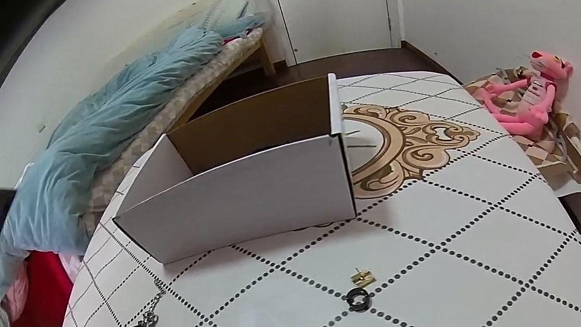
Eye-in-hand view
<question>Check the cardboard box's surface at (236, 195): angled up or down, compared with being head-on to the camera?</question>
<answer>Down.</answer>
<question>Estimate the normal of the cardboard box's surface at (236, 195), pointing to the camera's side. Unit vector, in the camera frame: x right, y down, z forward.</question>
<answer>(-0.05, 0.59, -0.80)</answer>
